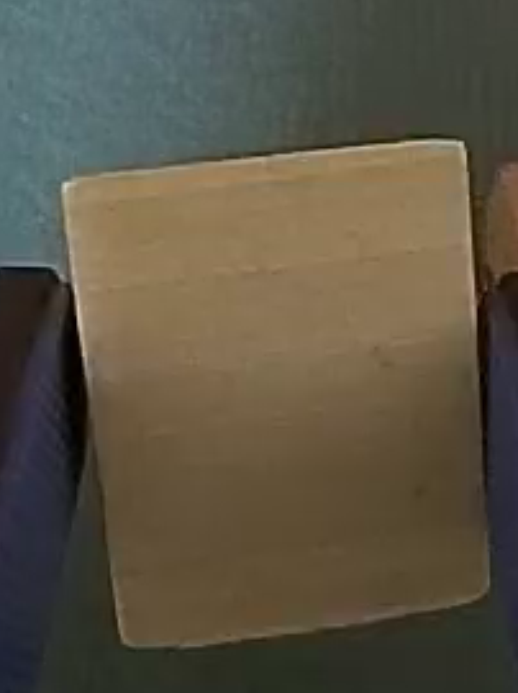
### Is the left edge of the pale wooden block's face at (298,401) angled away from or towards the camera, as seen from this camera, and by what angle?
Towards the camera by 6 degrees

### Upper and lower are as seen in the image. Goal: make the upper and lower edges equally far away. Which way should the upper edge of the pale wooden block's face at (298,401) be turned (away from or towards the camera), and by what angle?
Turn it away from the camera by 22 degrees

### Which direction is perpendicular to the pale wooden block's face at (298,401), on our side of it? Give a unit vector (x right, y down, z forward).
[0.07, 0.34, -0.94]

